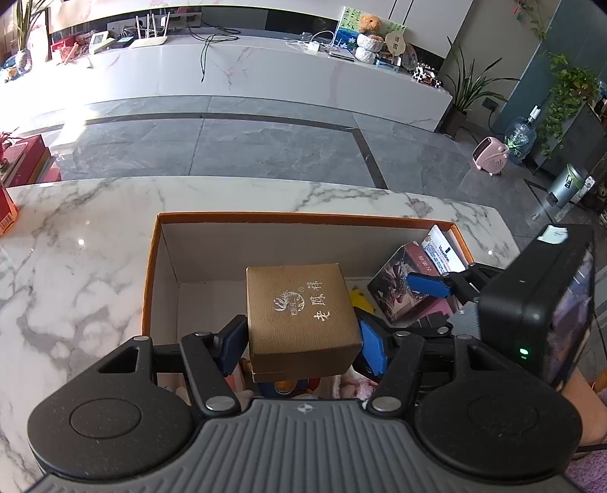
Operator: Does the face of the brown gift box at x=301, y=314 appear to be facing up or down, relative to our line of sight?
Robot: Up.
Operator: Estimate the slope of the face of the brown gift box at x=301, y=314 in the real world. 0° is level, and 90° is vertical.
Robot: 10°.
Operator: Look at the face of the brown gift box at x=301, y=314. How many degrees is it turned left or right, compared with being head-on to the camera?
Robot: Right by 2°.
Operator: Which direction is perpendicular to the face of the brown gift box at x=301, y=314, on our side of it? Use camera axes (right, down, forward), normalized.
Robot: x=0.04, y=-0.61, z=-0.79
